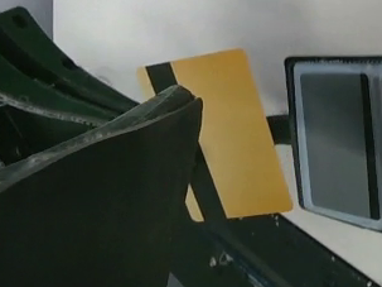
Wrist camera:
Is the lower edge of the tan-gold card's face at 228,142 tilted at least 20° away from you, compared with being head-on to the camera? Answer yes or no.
Yes.
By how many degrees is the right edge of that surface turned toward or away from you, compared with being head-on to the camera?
17° toward.
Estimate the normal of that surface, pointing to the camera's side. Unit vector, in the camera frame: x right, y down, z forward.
(-0.31, 0.50, -0.81)
